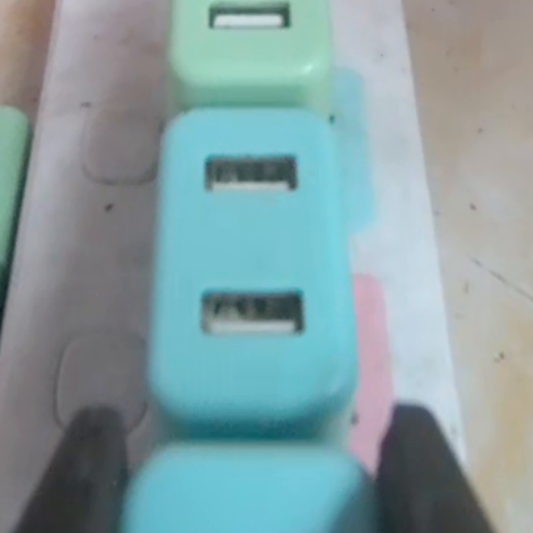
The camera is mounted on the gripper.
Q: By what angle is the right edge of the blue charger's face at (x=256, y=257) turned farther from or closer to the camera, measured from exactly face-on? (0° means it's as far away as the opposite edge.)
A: 1° farther.
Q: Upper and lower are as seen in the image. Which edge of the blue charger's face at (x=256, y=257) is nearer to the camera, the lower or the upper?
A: Lower.
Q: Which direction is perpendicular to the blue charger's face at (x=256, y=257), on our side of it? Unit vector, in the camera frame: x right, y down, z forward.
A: x=0.02, y=-0.41, z=-0.91
